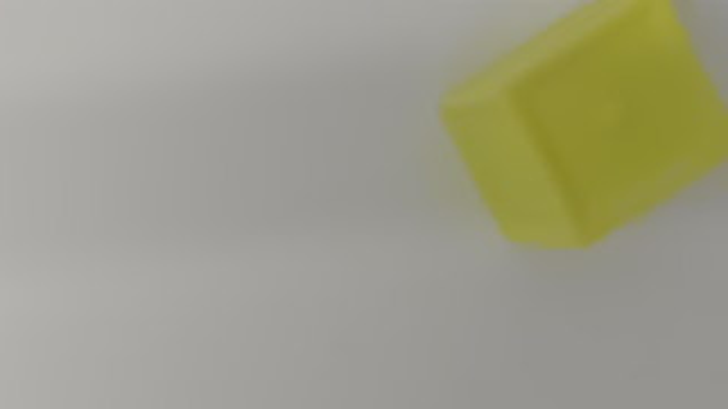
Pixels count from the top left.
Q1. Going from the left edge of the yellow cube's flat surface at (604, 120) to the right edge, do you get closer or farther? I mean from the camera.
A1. Farther

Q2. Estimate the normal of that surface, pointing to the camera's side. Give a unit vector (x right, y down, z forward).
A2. x=0.30, y=-0.04, z=-0.95

